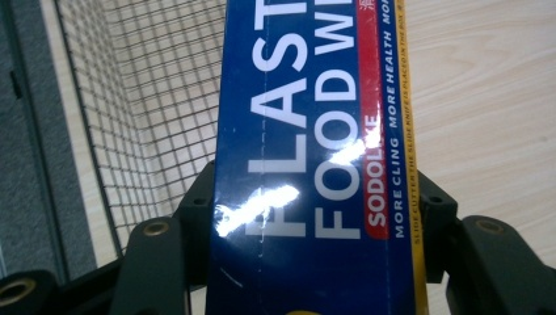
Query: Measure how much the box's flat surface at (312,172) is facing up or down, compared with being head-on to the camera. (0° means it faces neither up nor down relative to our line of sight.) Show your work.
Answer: Normal (right, down, forward): [-0.10, -0.18, -0.98]
Result: up by 7°
